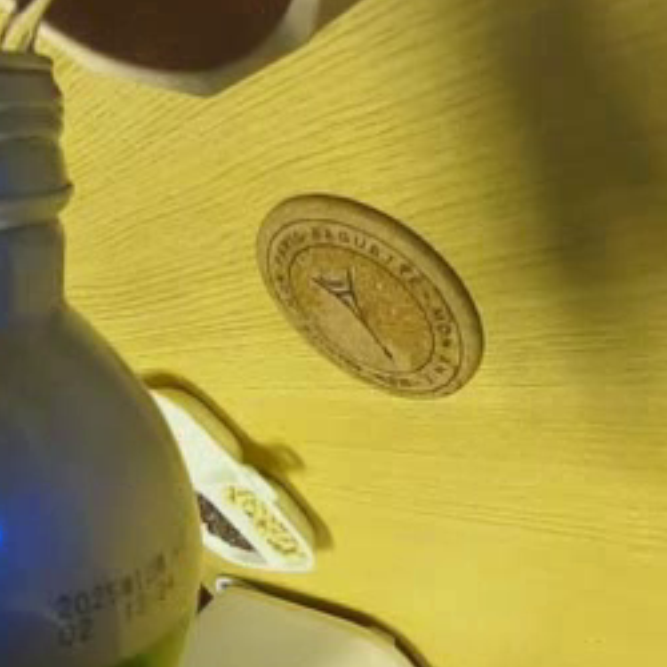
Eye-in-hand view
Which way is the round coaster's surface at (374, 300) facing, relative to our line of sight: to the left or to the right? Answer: To the left.
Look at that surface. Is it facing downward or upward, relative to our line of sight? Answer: Downward.
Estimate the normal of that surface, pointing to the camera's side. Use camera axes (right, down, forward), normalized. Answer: [-0.54, 0.66, -0.52]
